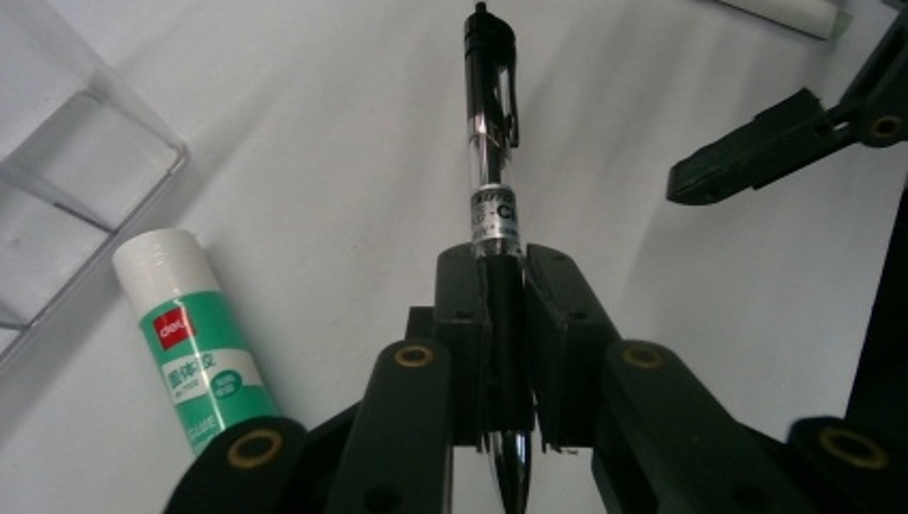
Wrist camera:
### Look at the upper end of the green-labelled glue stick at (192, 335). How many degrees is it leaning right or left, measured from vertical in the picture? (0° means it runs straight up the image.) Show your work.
Ends: upper (146, 233); lower (237, 435)
Result: 24° left

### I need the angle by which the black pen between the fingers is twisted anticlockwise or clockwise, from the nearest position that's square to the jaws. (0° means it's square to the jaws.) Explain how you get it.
Ends: upper (481, 2); lower (516, 512)
Axis, lower to upper (right, down, forward): x=-0.02, y=-0.92, z=0.40
Fingers: x=0.00, y=-0.30, z=0.95
Result: 2° anticlockwise

